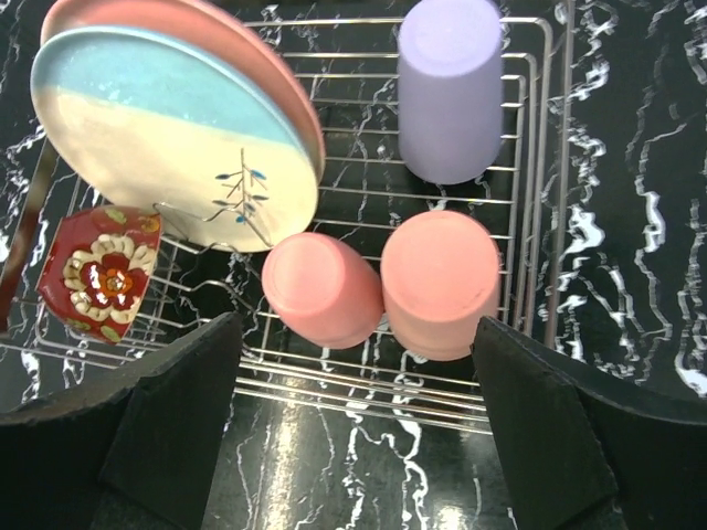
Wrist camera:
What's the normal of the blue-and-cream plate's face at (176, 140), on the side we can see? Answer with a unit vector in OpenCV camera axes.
(-0.20, 0.82, -0.54)
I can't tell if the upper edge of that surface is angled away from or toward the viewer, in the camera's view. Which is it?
Toward.
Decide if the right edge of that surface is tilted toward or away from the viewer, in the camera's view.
Toward.
